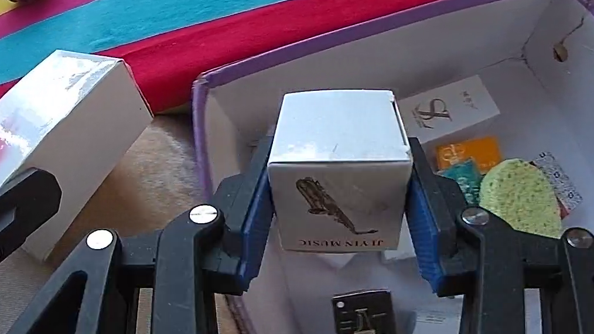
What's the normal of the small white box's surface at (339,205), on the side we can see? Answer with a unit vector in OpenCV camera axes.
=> x=-0.10, y=0.63, z=-0.77
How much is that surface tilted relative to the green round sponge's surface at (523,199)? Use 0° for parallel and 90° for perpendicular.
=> 58°
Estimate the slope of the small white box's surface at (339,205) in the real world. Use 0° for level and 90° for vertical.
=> 58°
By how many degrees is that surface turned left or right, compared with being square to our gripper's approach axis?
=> 0°
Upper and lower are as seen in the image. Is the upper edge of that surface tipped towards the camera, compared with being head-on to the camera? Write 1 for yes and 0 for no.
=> 1
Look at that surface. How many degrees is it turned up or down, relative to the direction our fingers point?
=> 6° down
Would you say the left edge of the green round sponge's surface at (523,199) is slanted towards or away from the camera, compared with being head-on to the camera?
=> towards
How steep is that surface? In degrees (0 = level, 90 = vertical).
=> 22°
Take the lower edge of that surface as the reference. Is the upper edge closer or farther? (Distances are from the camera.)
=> farther
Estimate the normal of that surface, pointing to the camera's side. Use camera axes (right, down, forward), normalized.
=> x=0.25, y=-0.26, z=-0.93
